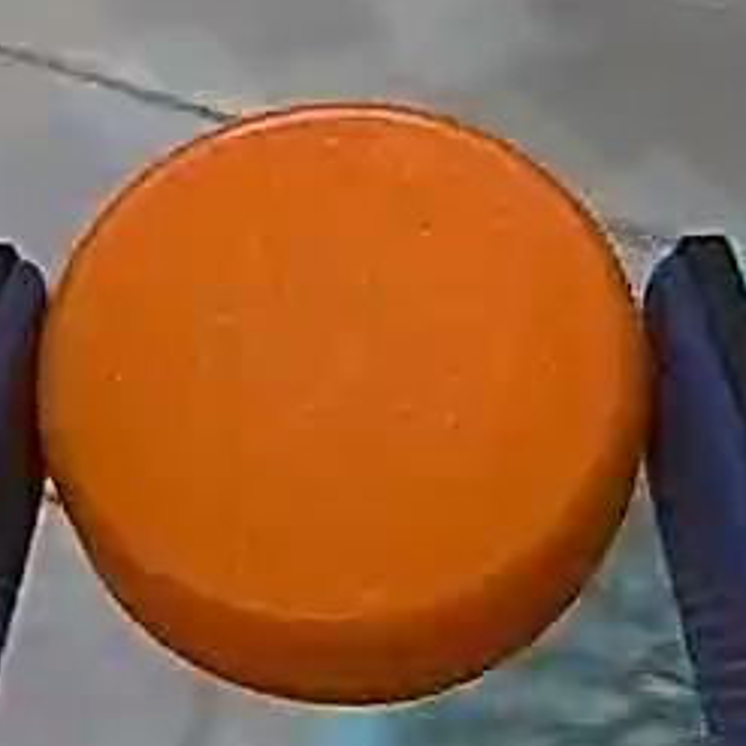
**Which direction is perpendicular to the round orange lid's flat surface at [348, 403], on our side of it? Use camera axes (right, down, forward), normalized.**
(-0.03, -0.37, -0.93)

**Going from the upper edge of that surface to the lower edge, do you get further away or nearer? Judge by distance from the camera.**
Nearer

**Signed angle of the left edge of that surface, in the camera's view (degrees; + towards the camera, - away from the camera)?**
-3

